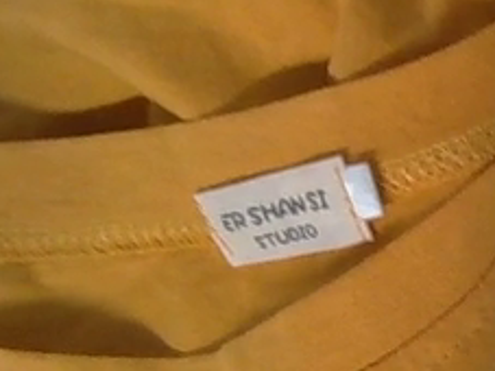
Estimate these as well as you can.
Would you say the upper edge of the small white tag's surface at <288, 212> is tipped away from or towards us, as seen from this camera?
towards us

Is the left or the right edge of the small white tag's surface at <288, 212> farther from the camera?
the left edge

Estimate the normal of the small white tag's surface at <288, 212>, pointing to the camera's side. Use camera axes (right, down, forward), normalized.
x=-0.61, y=0.34, z=-0.71

